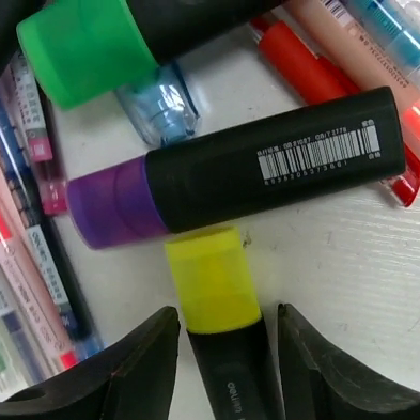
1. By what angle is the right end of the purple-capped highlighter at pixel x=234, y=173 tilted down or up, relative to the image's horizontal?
17 degrees up.
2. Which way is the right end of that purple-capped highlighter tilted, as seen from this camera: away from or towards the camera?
Towards.
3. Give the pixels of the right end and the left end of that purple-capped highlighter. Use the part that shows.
x=399, y=123 and x=73, y=222
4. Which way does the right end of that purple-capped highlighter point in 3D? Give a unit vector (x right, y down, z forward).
(0.92, -0.26, -0.28)
